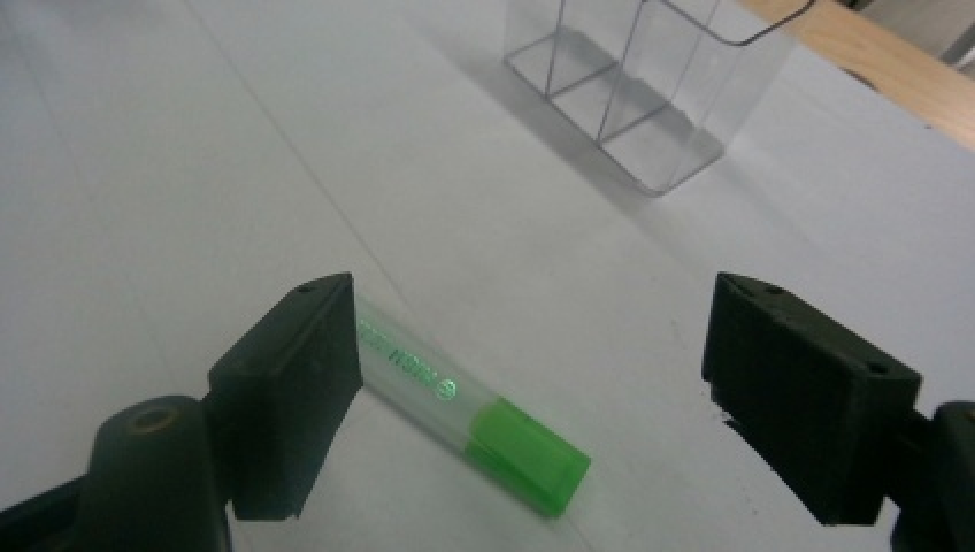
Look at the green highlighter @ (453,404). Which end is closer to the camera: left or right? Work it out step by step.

Ends: left (341,317); right (573,496)
Axis, right to left (right, down, forward): (-0.80, -0.54, 0.25)
Result: right

